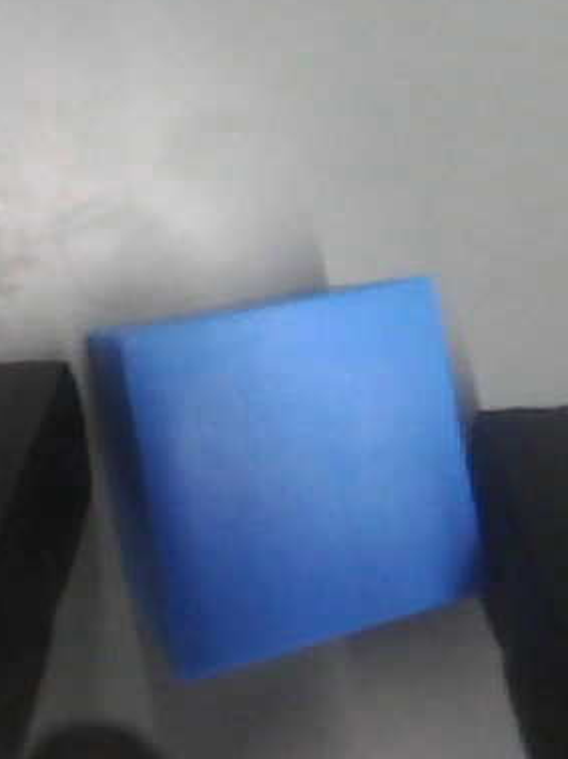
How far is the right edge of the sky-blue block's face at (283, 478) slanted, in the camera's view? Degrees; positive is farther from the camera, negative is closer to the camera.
17
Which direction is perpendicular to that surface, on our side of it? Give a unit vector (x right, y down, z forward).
x=0.29, y=0.02, z=-0.96
